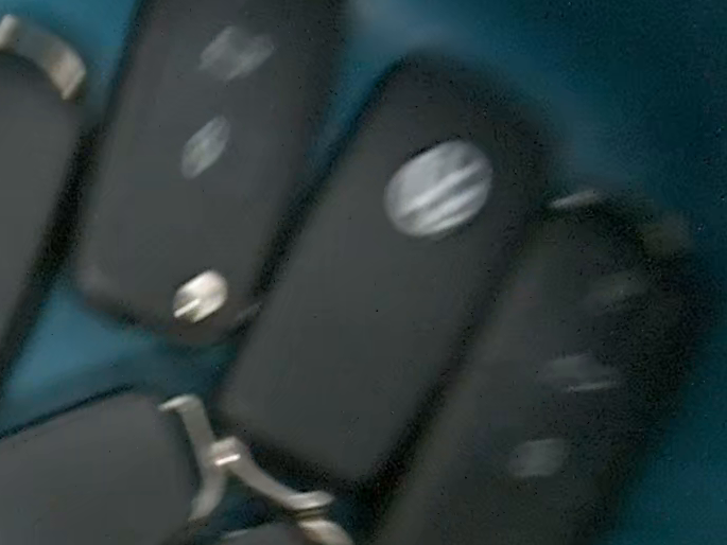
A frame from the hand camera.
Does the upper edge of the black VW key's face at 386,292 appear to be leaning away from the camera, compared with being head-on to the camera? Yes.
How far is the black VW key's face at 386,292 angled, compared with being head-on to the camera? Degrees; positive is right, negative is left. 19
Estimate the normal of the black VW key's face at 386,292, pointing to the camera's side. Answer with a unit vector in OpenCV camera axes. (0.30, -0.19, -0.94)
